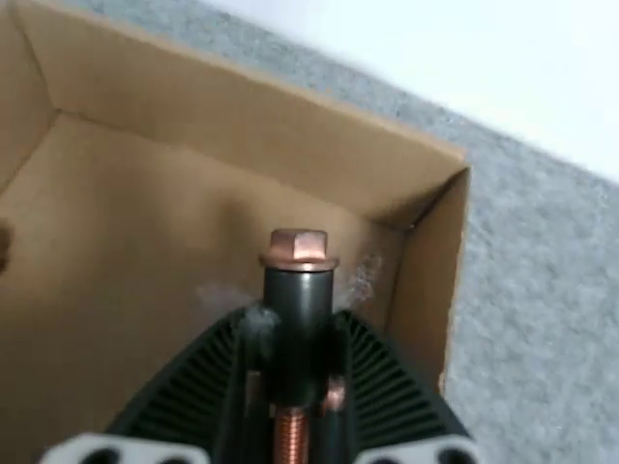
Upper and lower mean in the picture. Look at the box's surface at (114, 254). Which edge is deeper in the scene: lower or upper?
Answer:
upper
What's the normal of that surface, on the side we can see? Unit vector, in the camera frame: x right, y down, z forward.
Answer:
[0.16, -0.42, -0.89]
